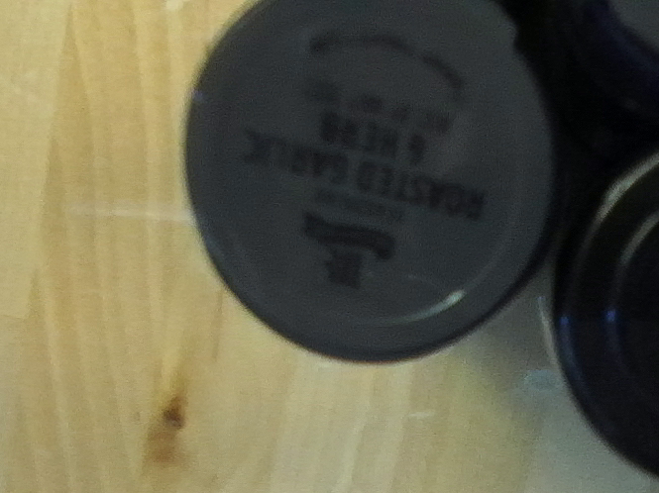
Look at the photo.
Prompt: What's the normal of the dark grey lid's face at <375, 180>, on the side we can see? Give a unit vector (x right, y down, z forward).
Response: (-0.20, 0.00, -0.98)

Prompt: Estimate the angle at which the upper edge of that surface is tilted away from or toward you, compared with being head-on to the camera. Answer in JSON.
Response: {"direction": "away", "degrees": 3}

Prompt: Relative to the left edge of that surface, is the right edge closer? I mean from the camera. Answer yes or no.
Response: yes

